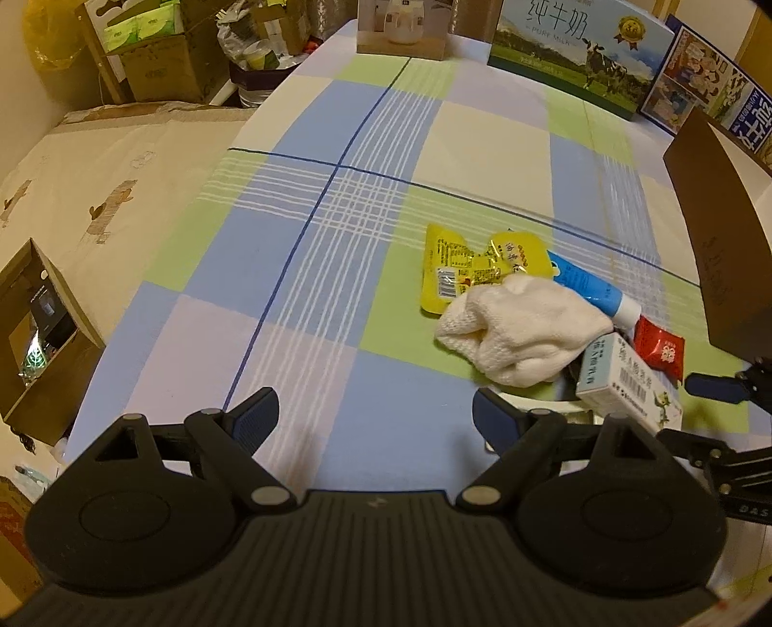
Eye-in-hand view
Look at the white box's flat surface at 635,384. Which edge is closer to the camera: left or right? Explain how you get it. Normal (right, down, forward): (0.37, -0.31, -0.88)
Result: left
